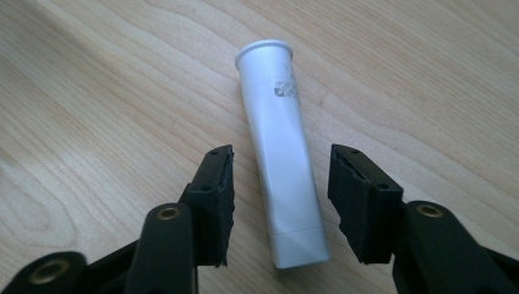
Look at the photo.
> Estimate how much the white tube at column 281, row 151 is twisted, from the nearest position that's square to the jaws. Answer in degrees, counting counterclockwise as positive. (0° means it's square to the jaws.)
13
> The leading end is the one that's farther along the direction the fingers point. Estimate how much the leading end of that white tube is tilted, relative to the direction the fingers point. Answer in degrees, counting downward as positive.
-59
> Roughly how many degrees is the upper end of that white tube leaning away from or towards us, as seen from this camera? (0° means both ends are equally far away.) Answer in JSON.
{"direction": "away", "degrees": 13}
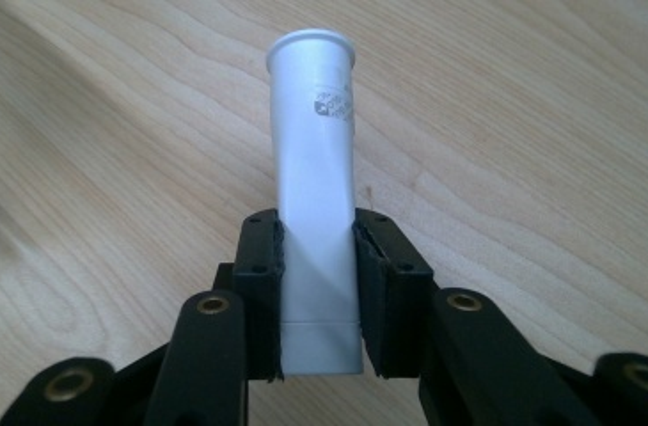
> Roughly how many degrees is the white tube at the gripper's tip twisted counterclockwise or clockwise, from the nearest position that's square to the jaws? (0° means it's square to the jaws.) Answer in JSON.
{"direction": "CCW", "degrees": 2}
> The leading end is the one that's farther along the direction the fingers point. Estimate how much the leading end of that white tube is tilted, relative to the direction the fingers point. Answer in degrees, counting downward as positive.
-72
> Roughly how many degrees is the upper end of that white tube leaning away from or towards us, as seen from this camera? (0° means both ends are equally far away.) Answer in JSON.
{"direction": "away", "degrees": 3}
